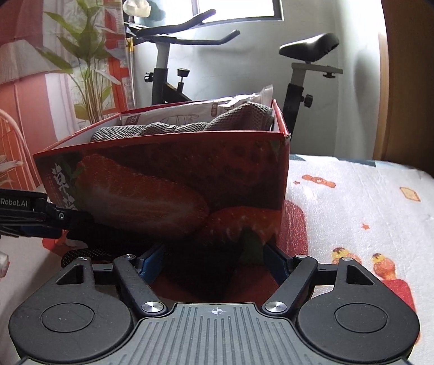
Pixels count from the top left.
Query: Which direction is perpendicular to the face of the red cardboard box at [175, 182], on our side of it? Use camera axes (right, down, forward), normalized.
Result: (-0.22, 0.46, -0.86)
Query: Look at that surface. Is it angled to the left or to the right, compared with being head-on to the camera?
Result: left
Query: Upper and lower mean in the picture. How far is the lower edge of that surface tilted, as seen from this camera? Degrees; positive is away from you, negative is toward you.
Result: 30
